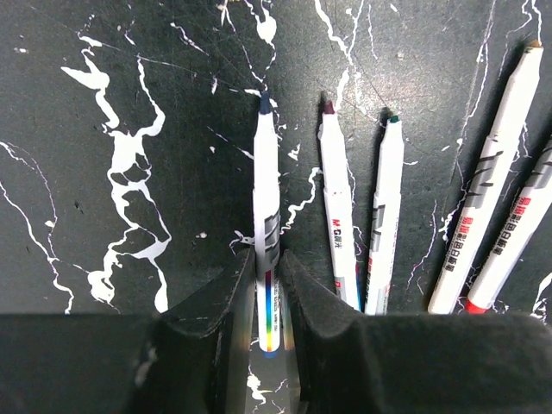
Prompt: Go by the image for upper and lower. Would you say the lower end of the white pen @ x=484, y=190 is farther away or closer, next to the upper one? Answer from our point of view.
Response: Farther away.

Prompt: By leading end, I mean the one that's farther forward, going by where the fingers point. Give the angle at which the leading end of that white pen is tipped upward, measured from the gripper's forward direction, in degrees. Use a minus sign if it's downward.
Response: 73

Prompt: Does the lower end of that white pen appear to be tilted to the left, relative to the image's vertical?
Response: Yes.

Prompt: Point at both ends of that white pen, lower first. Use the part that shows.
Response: x=439, y=316 and x=538, y=40

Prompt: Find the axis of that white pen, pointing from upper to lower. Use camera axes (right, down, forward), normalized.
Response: (0.02, 0.85, 0.53)

